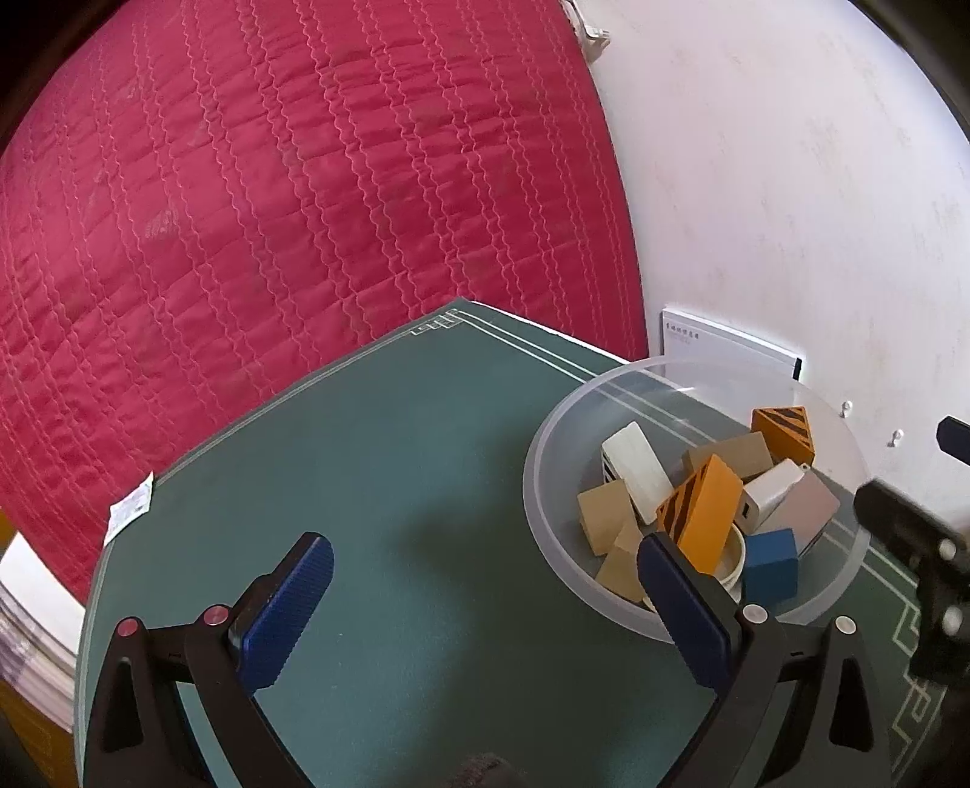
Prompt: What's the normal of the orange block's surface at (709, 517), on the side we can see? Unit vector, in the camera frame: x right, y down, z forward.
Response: x=0.21, y=-0.29, z=-0.94

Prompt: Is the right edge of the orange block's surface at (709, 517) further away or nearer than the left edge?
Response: Further away

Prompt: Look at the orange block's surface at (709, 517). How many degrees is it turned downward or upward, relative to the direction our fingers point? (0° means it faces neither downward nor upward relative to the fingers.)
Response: 27 degrees upward

